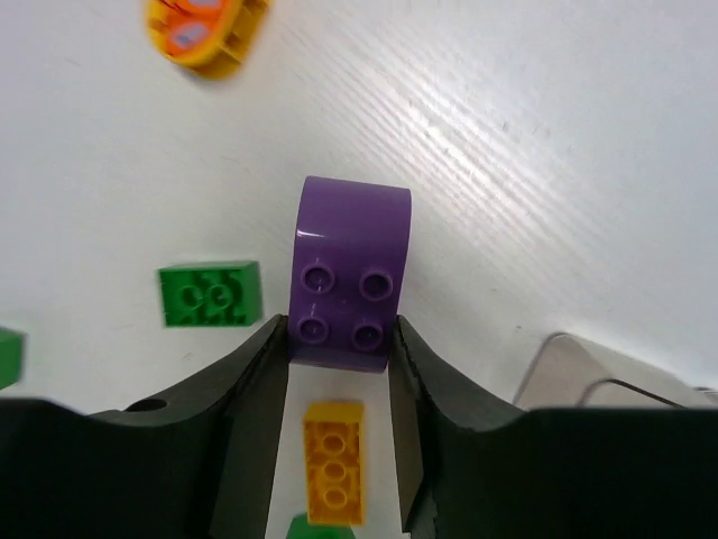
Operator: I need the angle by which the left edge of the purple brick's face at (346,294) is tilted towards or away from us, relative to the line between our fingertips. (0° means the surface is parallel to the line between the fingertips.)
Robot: 1° away
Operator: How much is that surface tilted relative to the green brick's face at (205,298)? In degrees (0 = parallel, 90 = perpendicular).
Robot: 7°
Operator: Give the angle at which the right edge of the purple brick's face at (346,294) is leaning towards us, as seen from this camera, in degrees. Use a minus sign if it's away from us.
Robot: 3
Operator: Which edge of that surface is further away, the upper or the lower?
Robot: Lower
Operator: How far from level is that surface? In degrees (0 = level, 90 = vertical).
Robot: 9°
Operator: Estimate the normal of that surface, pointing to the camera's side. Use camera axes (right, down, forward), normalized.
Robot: x=-0.01, y=0.30, z=-0.95
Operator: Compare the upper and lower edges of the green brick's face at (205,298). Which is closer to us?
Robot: Upper
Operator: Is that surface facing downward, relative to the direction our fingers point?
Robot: No
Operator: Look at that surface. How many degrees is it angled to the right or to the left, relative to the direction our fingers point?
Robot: 4° left
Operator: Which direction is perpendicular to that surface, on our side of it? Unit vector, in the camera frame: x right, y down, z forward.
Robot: x=-0.06, y=0.19, z=-0.98
